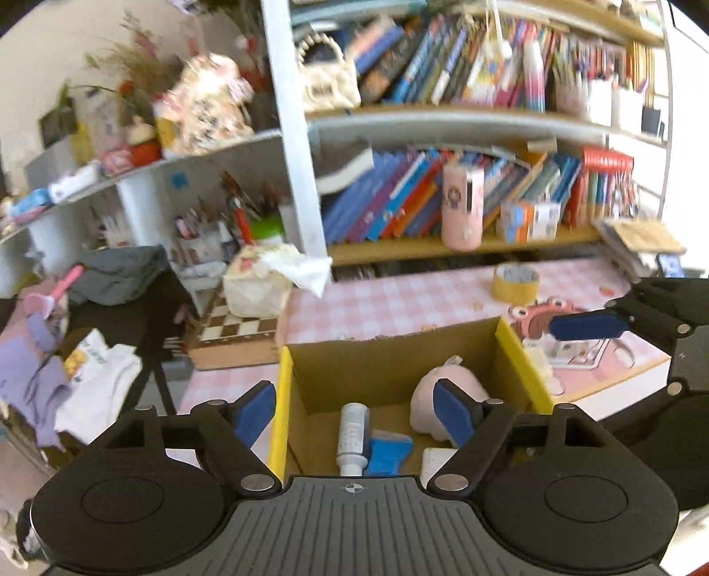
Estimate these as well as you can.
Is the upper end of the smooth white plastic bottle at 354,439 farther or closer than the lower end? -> farther
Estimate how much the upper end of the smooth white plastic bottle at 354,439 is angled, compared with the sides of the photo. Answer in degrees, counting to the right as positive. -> 4
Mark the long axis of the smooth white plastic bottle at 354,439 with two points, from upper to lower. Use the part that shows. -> 356,402 and 351,477
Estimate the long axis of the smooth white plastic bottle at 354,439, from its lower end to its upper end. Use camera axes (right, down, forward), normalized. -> (0.06, -0.58, 0.82)
